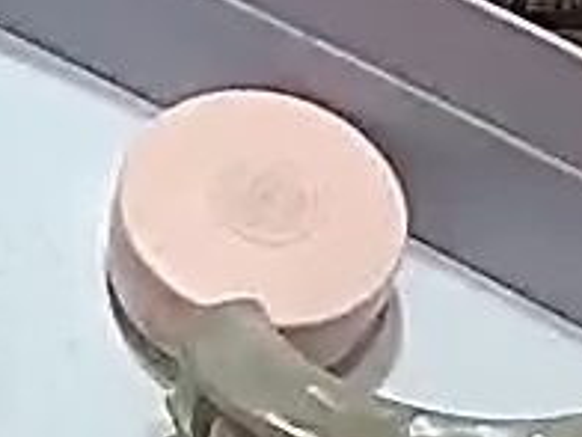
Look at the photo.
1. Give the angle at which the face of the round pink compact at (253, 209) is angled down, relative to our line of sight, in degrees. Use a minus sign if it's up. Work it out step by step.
Normal (right, down, forward): [0.19, -0.59, -0.78]
Result: -37
